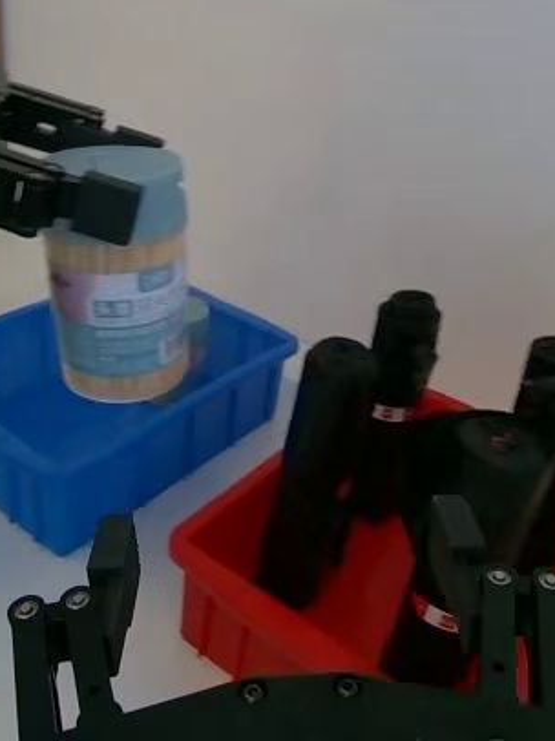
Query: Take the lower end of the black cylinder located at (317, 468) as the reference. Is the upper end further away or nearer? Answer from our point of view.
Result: nearer
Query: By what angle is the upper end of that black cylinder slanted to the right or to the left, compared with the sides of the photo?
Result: to the right by 13°
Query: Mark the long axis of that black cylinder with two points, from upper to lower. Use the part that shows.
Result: (348, 339) and (284, 605)
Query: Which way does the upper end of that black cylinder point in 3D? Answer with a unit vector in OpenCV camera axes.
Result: x=0.16, y=-0.84, z=-0.52
